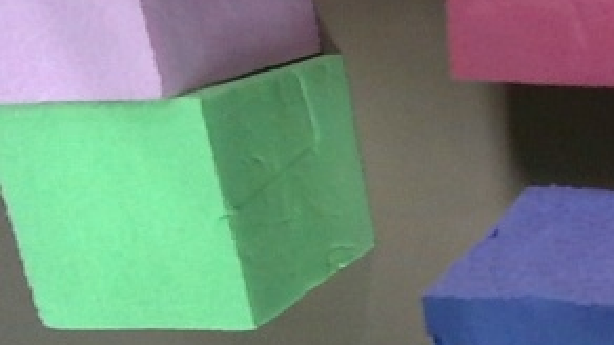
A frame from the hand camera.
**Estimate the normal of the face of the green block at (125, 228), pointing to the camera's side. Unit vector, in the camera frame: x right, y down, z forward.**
[-0.50, 0.32, -0.81]

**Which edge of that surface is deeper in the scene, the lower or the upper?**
lower

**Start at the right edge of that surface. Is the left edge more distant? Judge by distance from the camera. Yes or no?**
yes

